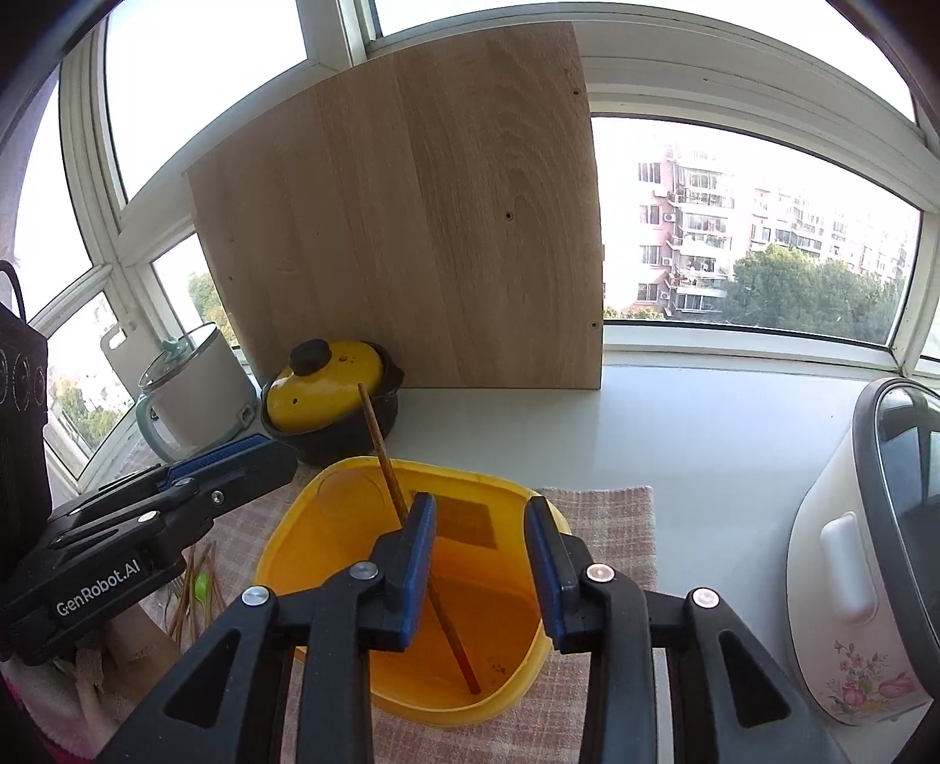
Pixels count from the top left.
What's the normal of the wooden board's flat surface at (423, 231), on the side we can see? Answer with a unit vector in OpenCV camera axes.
(-0.23, 0.57, -0.79)
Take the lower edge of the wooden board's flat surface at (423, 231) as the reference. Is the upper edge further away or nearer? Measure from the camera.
Nearer
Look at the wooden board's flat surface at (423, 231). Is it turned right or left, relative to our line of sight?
Left
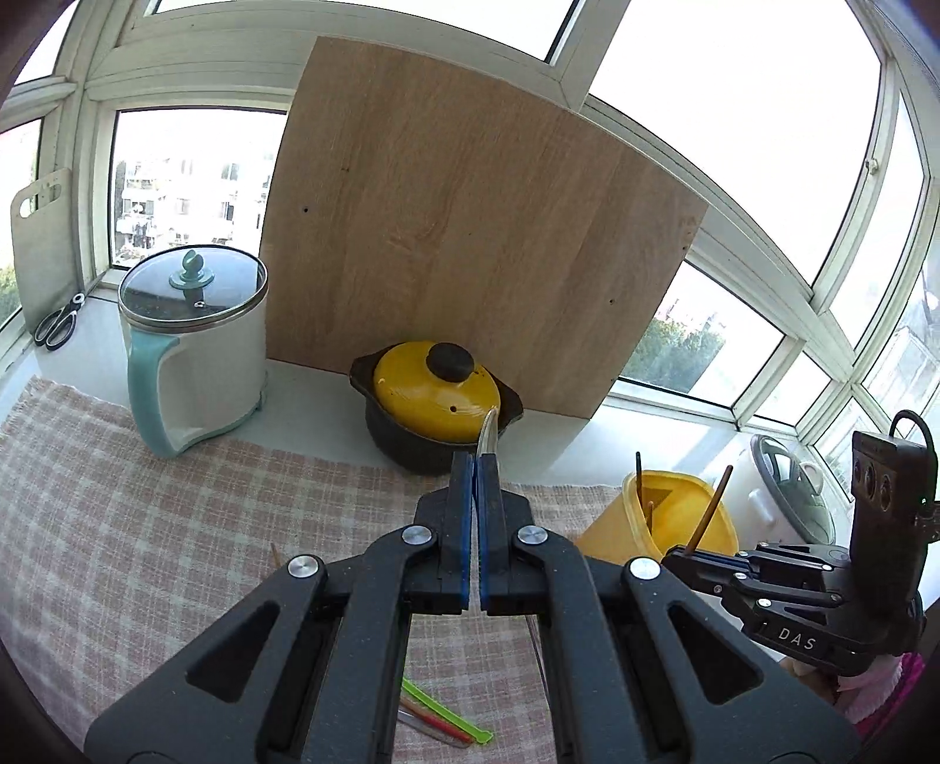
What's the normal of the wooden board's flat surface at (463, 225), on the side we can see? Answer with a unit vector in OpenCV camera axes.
(0.16, 0.59, -0.79)
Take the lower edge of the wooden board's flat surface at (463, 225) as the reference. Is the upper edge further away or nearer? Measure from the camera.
Nearer
